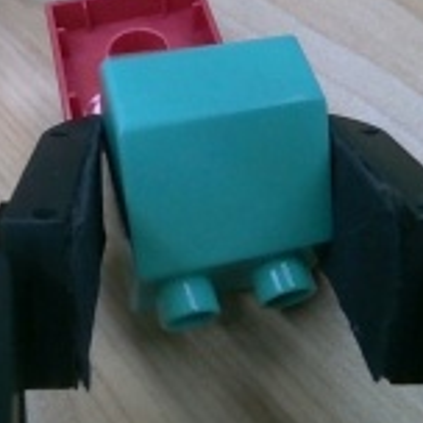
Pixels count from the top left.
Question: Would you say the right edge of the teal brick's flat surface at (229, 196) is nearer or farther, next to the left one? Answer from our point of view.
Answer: Farther

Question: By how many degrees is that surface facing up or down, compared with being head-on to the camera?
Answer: Down by 14°

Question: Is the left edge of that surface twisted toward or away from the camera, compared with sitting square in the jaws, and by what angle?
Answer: Toward by 10°

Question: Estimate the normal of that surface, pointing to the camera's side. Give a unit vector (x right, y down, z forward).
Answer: x=0.26, y=0.26, z=-0.93

